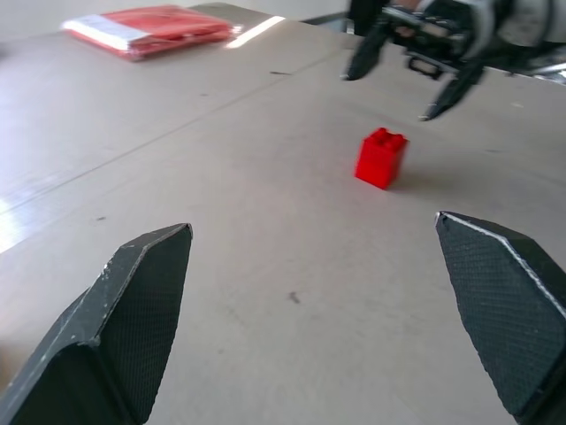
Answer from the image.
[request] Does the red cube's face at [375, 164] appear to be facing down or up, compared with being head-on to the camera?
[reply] Down
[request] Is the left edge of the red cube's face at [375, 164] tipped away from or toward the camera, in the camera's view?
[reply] Away
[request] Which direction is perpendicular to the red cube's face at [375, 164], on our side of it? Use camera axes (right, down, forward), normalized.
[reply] (-0.63, 0.47, -0.62)
